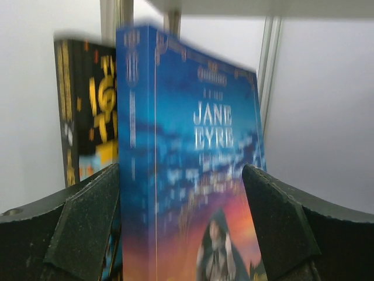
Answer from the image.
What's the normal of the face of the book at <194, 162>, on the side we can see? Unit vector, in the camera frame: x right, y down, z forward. (0.71, -0.02, -0.70)
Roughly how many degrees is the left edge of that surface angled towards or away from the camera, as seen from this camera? 48° towards
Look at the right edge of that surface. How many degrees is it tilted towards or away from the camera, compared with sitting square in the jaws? 46° away
